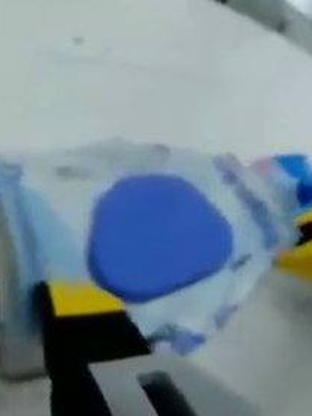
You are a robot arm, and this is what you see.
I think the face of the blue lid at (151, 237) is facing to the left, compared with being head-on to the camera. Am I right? no
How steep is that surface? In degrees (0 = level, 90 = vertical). 2 degrees
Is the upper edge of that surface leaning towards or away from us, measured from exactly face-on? away
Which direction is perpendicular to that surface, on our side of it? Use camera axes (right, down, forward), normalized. (0.53, -0.51, -0.68)
